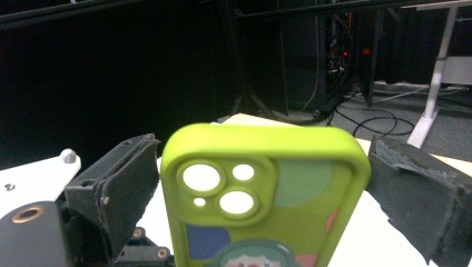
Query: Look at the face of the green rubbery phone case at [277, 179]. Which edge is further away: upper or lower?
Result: the lower edge
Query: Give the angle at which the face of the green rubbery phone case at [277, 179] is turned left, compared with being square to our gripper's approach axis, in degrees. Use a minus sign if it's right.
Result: -2
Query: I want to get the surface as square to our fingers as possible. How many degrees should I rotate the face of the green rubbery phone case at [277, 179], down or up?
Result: turn it 16° up
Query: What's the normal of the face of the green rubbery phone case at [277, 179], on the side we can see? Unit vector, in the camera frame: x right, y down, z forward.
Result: [0.04, 0.55, -0.83]
